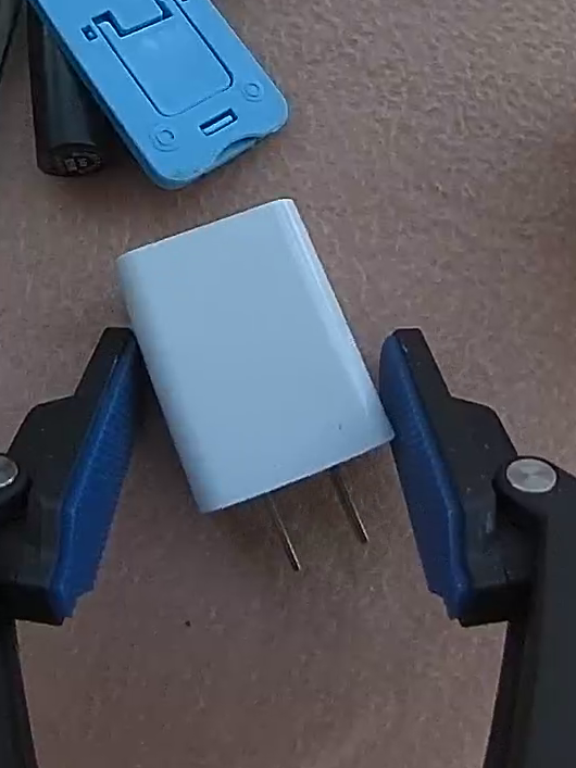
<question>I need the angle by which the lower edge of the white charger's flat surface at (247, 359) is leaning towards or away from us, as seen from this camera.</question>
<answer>9° towards</answer>
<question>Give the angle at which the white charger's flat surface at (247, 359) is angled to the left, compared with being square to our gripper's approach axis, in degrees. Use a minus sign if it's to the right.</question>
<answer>0</answer>
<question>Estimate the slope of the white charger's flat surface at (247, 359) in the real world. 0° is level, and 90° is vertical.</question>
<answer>4°</answer>
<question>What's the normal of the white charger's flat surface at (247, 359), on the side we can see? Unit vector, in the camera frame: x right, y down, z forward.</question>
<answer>(0.05, -0.11, -0.99)</answer>
